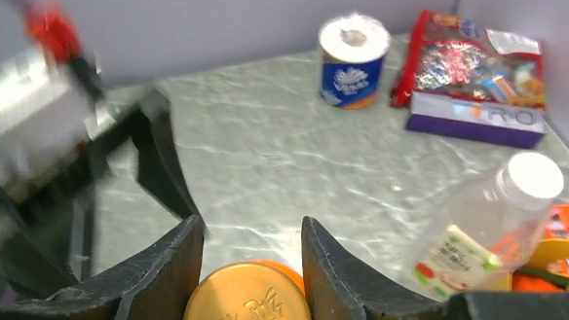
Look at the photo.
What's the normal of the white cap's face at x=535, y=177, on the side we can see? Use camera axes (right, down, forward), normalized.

(0.07, -0.44, -0.90)

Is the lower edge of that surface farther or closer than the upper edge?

closer

